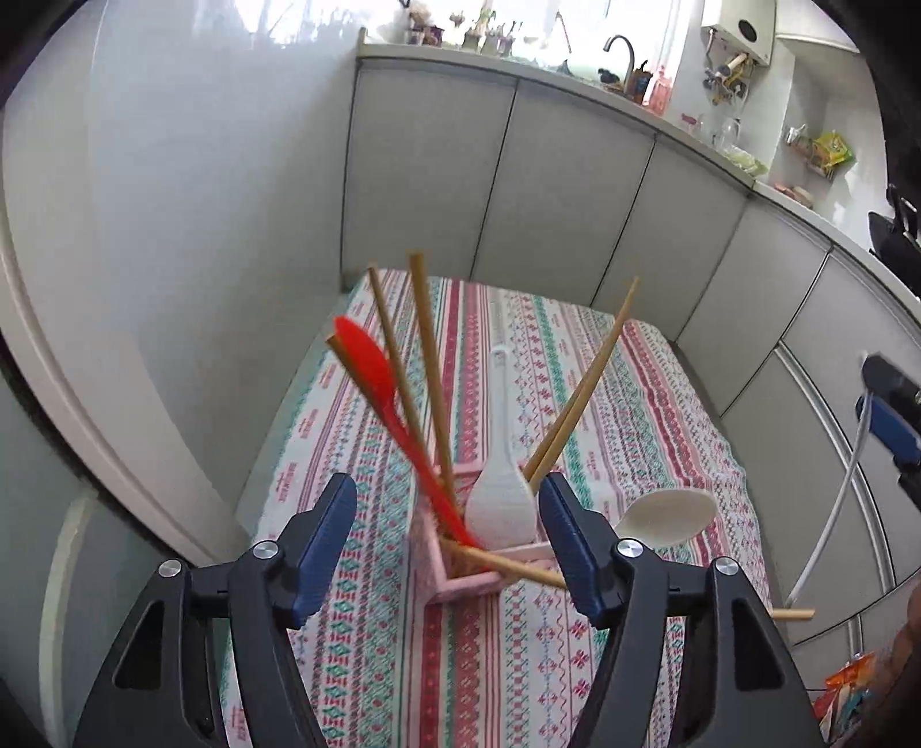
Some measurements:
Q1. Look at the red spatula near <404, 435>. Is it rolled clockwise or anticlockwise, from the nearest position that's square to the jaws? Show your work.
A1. Ends: lower <469, 553>; upper <344, 313>
Axis, upper to lower (right, down, forward): x=0.39, y=0.89, z=0.26
Fingers: x=-0.04, y=-0.22, z=0.97
Result: anticlockwise

